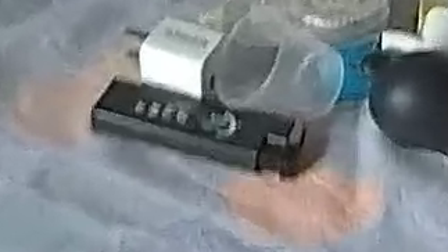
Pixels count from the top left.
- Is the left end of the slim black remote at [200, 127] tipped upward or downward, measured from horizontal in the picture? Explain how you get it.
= Ends: left [95, 100]; right [305, 153]
Result: upward
